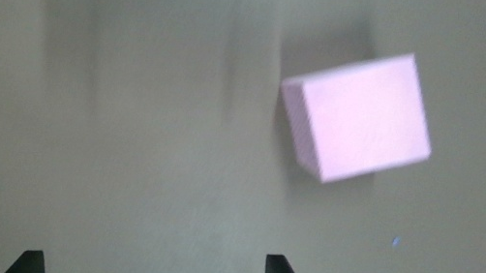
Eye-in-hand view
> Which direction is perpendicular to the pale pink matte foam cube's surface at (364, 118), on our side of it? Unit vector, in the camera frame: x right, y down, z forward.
(0.12, 0.14, -0.98)
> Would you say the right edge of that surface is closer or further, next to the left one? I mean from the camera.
Further.
